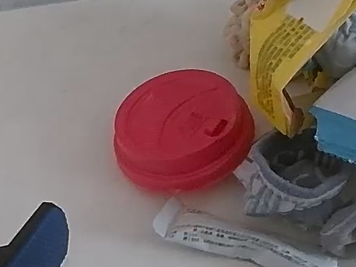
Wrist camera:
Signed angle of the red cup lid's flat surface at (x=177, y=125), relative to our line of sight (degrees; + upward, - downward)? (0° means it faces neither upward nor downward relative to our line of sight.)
42
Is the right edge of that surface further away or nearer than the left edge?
Nearer
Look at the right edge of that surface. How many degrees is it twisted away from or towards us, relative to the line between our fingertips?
Towards by 9 deg
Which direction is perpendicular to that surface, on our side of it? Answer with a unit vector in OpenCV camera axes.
(-0.24, -0.64, -0.73)
